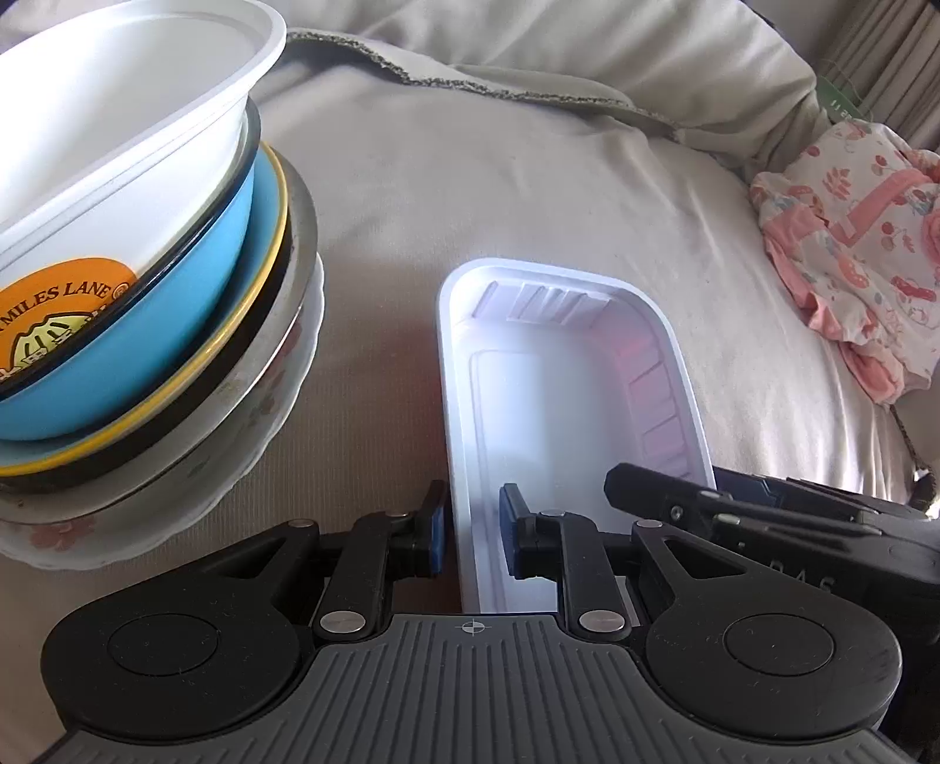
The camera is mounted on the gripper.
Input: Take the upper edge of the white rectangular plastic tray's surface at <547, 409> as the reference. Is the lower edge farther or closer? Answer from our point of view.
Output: closer
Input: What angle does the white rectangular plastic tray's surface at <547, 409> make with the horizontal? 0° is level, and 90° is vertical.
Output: 7°
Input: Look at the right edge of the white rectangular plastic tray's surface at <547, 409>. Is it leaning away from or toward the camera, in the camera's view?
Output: away from the camera
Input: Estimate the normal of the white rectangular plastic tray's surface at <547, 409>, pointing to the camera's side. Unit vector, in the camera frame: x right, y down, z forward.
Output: x=0.23, y=-0.40, z=-0.89
